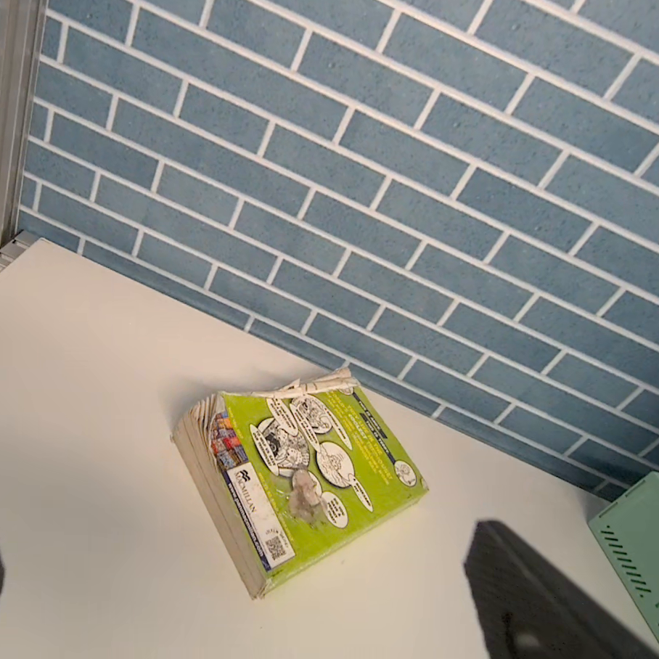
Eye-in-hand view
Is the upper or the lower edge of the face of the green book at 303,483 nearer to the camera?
lower
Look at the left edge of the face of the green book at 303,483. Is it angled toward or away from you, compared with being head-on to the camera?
toward
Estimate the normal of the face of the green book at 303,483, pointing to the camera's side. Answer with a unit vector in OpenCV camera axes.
[0.56, -0.62, -0.55]
